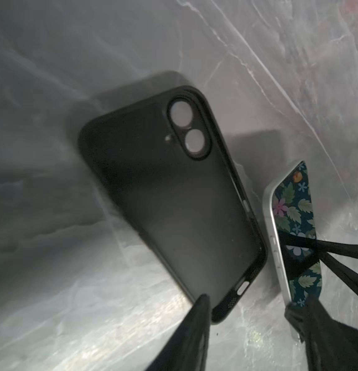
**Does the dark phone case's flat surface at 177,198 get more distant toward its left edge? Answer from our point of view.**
No

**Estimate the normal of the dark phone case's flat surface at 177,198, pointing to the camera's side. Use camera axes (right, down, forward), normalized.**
[0.42, 0.05, -0.90]

